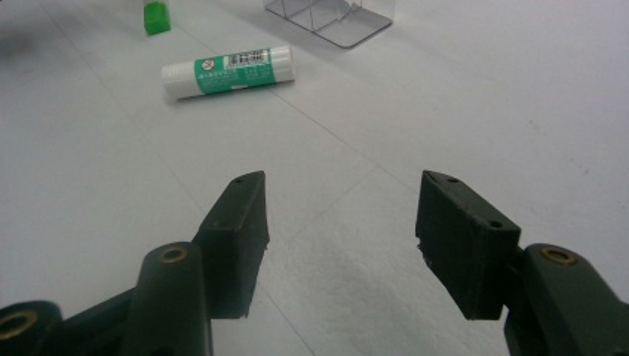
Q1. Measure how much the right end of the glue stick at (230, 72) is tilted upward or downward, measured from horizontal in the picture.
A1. Upward by 9°.

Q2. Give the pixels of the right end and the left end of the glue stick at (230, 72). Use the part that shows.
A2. (293, 63) and (162, 83)

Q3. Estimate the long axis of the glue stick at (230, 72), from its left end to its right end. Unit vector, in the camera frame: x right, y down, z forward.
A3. [0.99, -0.13, -0.04]

